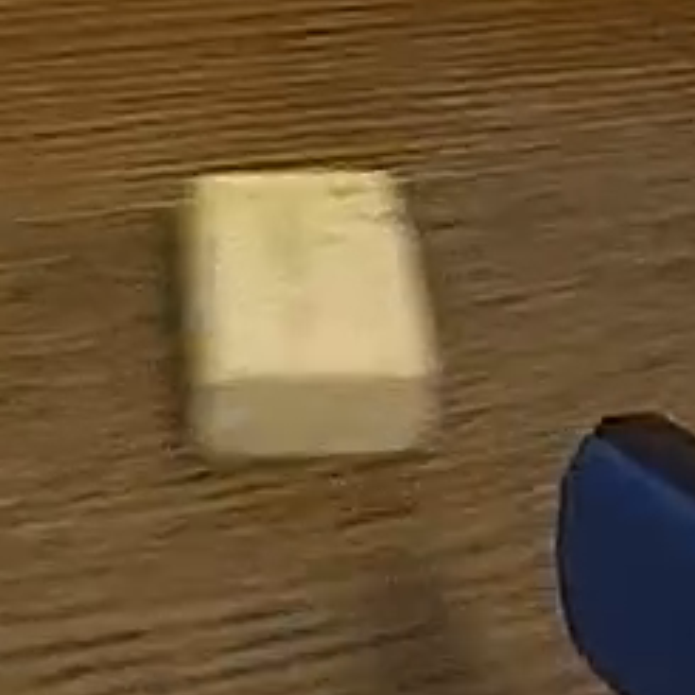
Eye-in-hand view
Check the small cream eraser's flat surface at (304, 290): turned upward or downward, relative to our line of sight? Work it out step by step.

Normal (right, down, forward): (0.11, -0.71, -0.70)
Result: up

